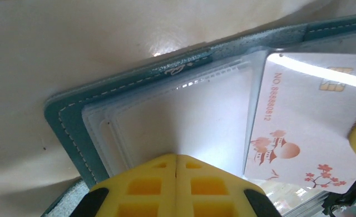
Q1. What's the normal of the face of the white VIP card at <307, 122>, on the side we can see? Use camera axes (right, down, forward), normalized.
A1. x=-0.14, y=0.61, z=-0.78

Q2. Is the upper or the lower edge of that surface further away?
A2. The lower edge.

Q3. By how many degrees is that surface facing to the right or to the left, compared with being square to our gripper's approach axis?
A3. 8° to the left.

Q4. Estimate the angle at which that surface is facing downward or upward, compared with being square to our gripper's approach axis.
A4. 6° downward.

